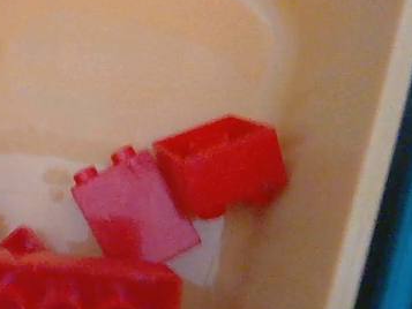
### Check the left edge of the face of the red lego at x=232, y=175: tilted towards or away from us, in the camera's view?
towards us

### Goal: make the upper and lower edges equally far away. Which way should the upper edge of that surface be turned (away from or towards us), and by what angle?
turn it away from us by 3°

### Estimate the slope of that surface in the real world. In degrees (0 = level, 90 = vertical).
14°

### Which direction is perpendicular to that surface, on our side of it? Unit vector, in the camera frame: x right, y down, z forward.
x=0.33, y=0.00, z=-0.94

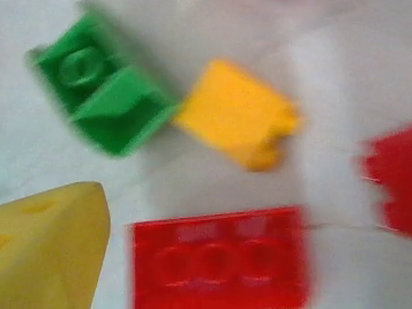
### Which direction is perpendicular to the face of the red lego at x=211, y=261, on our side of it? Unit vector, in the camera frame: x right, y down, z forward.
x=-0.39, y=-0.11, z=-0.91

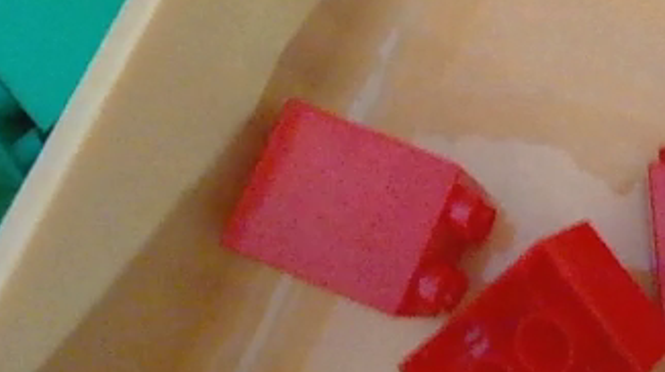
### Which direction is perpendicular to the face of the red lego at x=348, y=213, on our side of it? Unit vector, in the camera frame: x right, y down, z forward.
x=-0.37, y=-0.15, z=-0.92

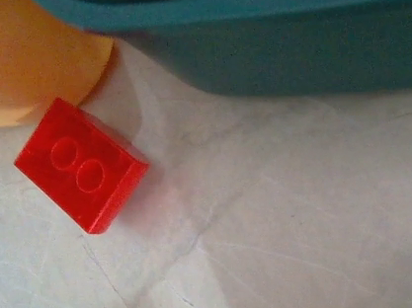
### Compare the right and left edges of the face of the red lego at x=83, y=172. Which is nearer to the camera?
the right edge

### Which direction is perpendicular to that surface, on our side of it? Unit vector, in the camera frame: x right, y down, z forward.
x=-0.47, y=-0.28, z=-0.84

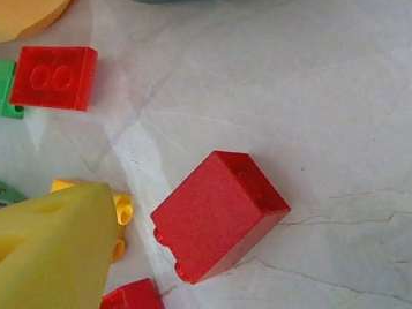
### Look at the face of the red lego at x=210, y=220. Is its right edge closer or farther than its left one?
closer

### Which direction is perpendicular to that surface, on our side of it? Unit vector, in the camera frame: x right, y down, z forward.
x=-0.48, y=-0.05, z=-0.88

